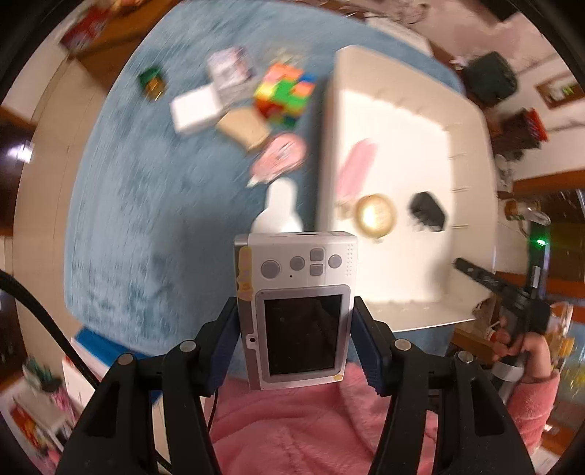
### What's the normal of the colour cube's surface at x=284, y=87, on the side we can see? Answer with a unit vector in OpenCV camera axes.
x=0.14, y=0.06, z=-0.99

